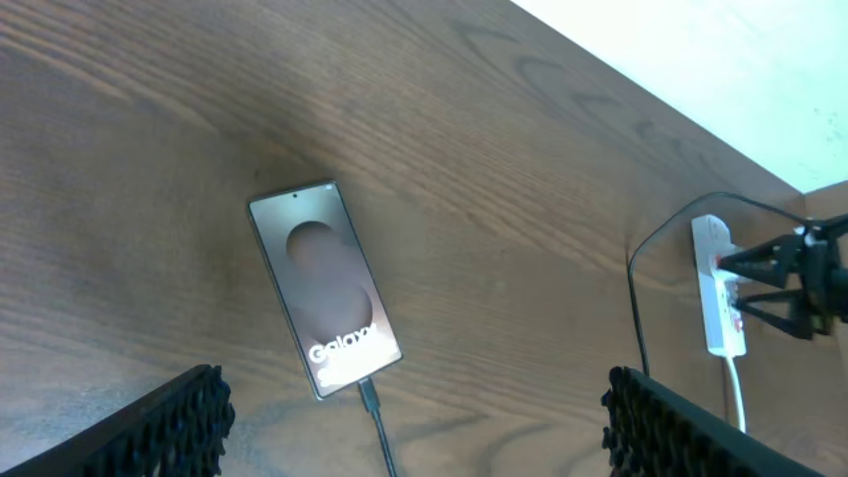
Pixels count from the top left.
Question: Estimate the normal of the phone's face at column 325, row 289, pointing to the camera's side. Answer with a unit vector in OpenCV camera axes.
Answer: (0.46, -0.25, -0.85)

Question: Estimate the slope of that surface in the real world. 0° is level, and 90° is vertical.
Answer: 2 deg

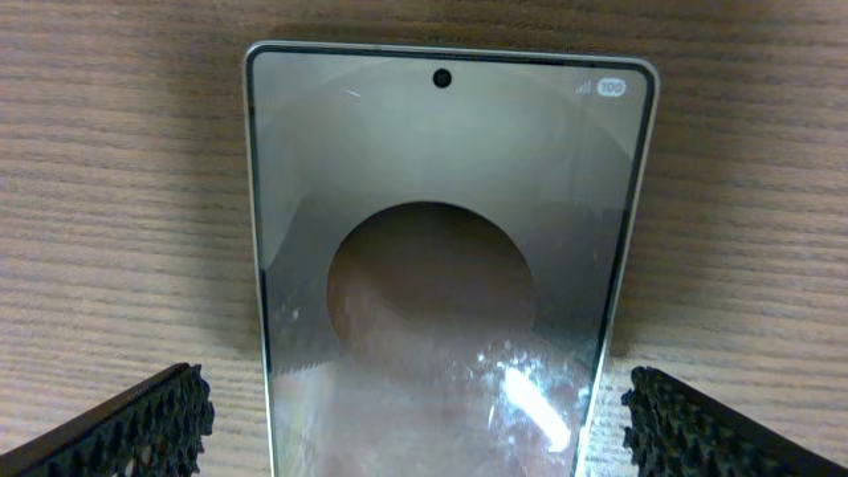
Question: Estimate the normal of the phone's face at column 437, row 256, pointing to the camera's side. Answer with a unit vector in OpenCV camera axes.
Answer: (-0.08, 0.32, -0.94)

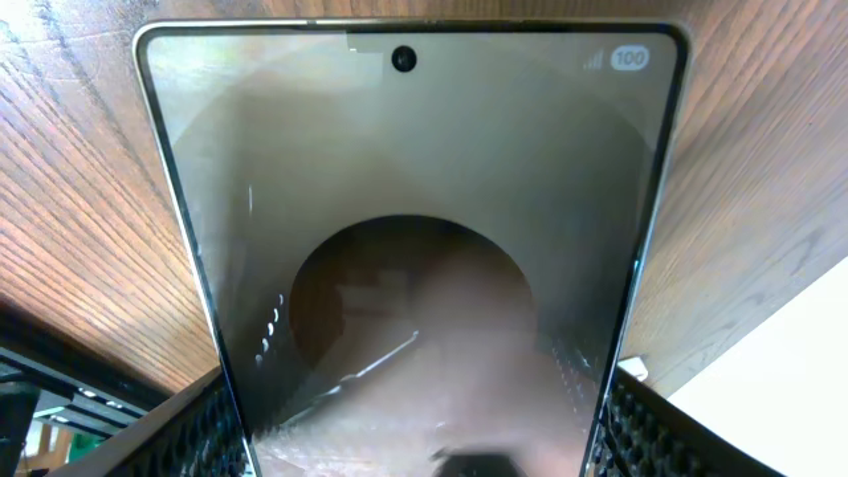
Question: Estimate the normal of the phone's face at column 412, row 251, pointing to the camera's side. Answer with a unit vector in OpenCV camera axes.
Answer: (-0.02, 0.42, -0.91)

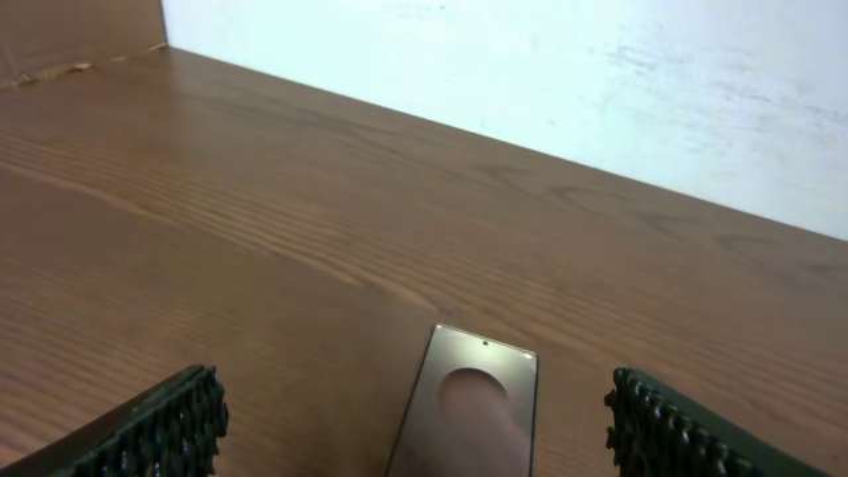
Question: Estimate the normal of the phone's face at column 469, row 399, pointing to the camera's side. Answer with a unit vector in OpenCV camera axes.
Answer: (0.12, -0.73, -0.67)

